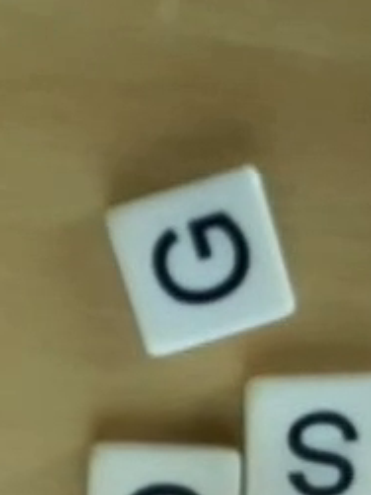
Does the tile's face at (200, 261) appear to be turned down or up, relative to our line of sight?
Down.
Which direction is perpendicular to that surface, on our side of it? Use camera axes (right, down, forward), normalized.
[0.09, 0.21, -0.97]
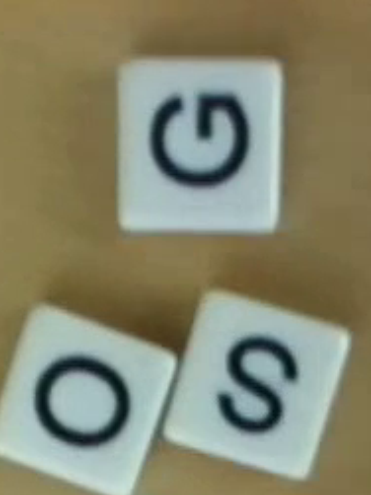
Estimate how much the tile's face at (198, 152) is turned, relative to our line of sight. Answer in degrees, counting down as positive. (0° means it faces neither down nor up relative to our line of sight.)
-6
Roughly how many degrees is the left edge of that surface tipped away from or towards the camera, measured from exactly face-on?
0 degrees.
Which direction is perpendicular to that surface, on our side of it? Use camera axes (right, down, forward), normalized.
[-0.01, -0.05, -1.00]
